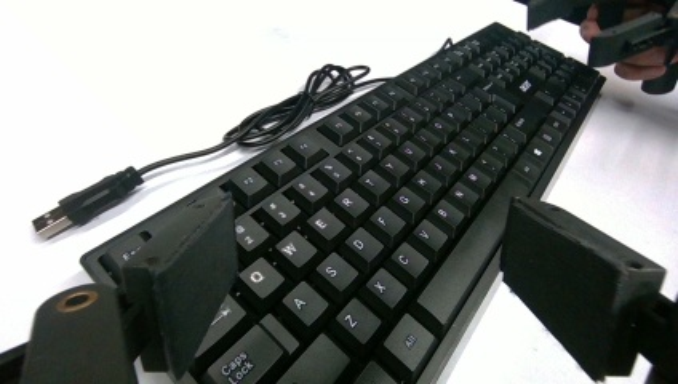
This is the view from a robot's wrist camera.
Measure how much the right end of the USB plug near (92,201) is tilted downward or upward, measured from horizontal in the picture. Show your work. Ends: right (138,174); left (37,232)
Result: 30° up
